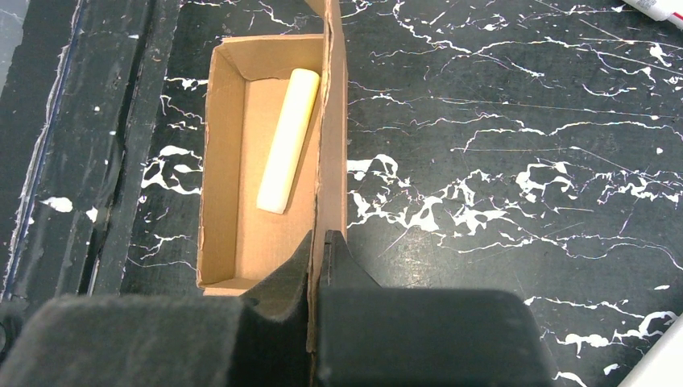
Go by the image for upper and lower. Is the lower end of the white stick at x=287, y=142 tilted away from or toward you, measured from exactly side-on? toward
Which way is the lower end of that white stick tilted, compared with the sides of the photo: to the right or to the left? left
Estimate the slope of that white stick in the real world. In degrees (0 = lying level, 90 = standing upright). 4 degrees
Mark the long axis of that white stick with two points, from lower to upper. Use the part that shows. x=269, y=211 and x=306, y=69
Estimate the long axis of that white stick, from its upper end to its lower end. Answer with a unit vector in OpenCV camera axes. (-0.24, 0.97, -0.08)
